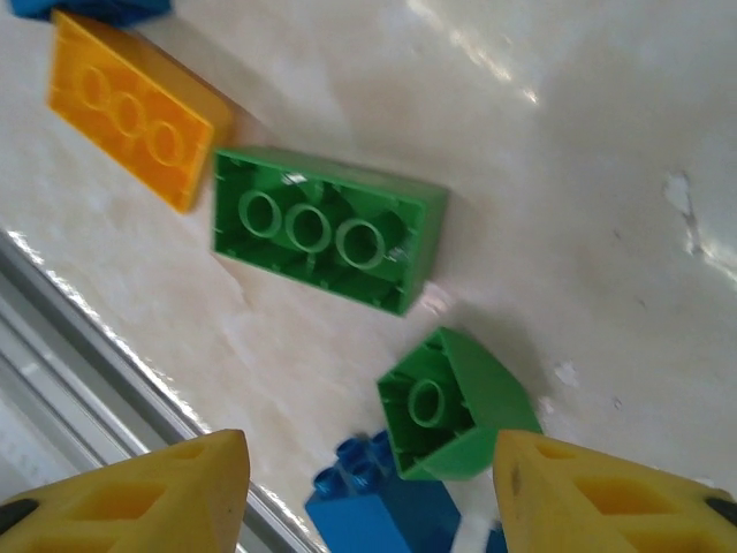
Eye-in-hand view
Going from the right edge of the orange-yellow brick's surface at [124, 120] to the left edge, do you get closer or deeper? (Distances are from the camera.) Deeper
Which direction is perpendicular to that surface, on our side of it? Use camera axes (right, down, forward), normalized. x=-0.40, y=0.26, z=-0.88
